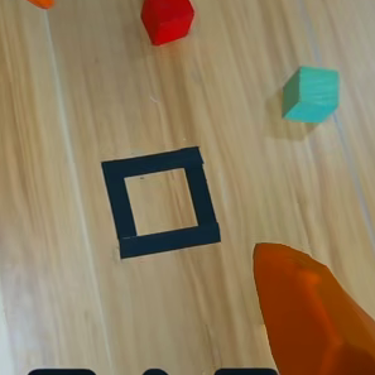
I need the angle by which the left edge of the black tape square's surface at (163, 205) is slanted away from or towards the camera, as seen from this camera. Towards the camera by 9 degrees.
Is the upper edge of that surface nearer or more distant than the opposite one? More distant.
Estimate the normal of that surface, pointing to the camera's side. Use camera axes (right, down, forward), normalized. x=0.20, y=-0.29, z=-0.93
